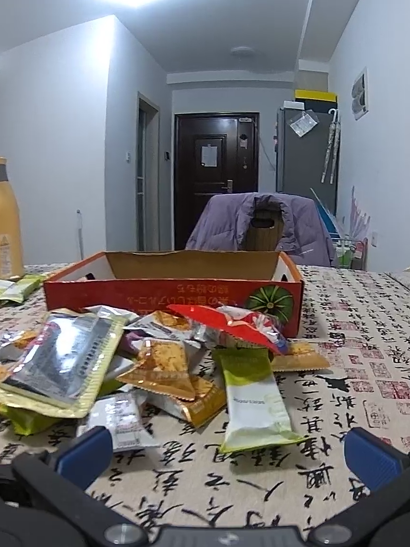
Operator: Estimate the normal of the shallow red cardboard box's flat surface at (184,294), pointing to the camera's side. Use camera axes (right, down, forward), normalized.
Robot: x=-0.10, y=0.25, z=-0.96
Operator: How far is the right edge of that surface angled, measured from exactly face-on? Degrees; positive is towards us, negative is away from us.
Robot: 9
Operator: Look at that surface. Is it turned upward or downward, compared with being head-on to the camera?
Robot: down
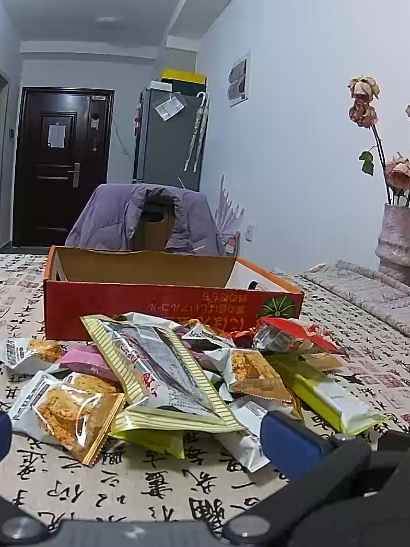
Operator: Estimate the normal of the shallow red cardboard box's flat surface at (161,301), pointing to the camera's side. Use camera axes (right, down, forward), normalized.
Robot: x=0.32, y=0.29, z=-0.90
